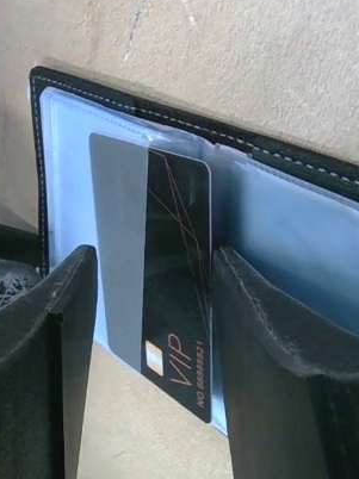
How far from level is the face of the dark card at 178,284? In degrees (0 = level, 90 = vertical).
2 deg

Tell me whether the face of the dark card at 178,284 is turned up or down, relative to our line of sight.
Down

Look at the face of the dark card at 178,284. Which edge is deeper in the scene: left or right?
Left

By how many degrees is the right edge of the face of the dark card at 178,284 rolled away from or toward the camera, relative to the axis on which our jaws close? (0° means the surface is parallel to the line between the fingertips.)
45 deg toward

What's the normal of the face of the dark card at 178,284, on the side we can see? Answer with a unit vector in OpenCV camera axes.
x=-0.69, y=0.31, z=-0.66

